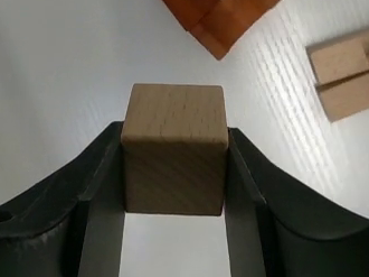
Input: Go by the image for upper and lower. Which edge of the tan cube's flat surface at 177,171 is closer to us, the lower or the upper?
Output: Upper
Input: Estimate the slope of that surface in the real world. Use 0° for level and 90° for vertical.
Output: 16 degrees
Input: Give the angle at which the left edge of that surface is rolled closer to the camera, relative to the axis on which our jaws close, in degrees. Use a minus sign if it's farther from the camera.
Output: -3
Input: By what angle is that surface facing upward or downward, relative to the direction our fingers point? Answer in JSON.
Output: {"direction": "up", "degrees": 22}
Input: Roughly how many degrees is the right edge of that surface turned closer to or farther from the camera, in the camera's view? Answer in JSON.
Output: {"direction": "closer", "degrees": 4}
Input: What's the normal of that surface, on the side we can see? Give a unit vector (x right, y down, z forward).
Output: (-0.04, 0.58, -0.81)
